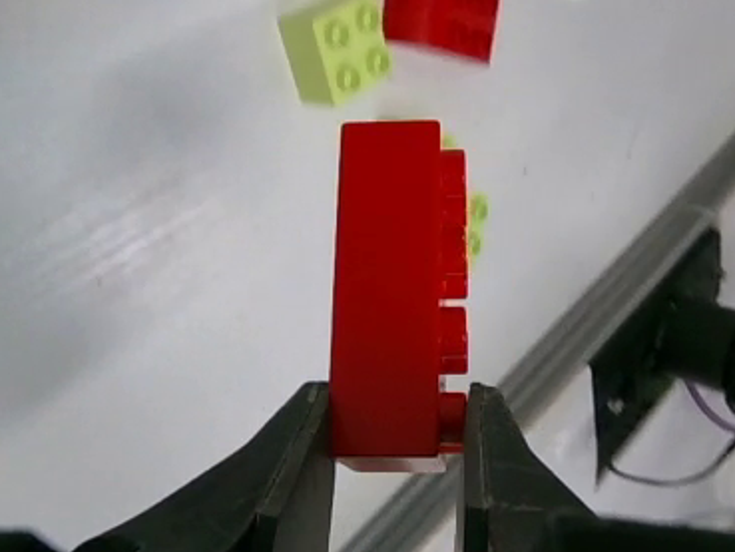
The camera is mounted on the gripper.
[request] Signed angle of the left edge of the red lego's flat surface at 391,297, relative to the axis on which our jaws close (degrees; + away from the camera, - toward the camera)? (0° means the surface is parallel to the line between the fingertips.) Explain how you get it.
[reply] Normal (right, down, forward): [-0.13, -0.28, -0.95]
Line between the fingertips: [1.00, 0.01, -0.06]
Result: 4
